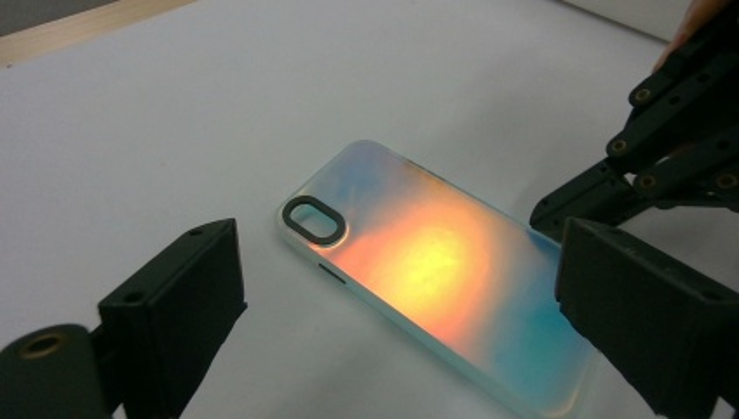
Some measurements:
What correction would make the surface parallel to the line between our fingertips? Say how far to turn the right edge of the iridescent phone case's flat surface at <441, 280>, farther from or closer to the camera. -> Turn it closer to the camera by 1°.
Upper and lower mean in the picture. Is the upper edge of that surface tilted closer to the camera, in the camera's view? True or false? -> False.
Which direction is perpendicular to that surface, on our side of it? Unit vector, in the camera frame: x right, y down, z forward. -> x=0.02, y=-0.59, z=-0.81
